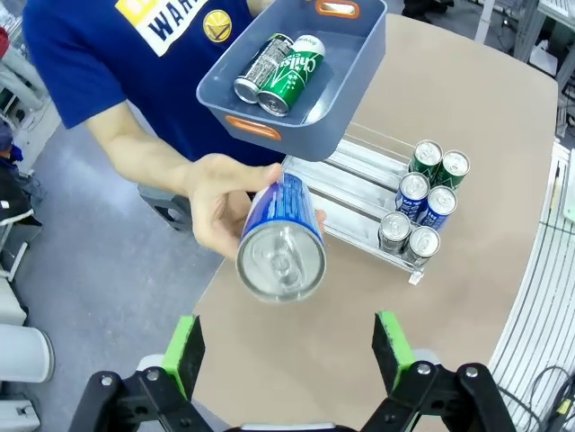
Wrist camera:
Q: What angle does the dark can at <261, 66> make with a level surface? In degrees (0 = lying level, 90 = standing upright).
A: 0°
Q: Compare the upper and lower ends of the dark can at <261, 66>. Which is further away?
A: The upper end
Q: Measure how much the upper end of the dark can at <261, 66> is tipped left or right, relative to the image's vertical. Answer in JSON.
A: {"direction": "right", "degrees": 38}
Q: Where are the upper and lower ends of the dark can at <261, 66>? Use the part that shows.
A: <286, 35> and <238, 97>
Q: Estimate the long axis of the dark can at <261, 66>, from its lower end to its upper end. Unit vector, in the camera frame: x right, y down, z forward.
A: (0.48, -0.86, 0.19)
